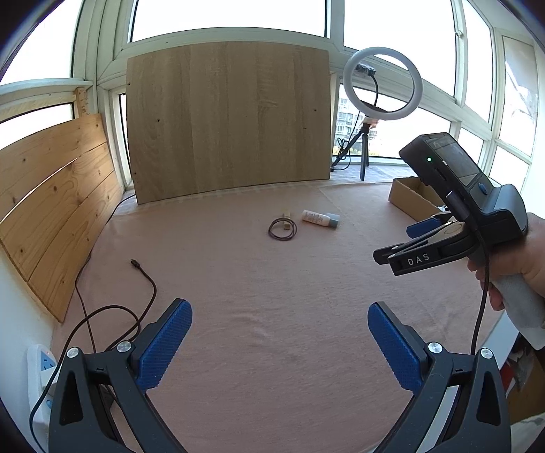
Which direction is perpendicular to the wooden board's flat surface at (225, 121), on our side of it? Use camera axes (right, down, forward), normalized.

(0.28, 0.38, -0.88)

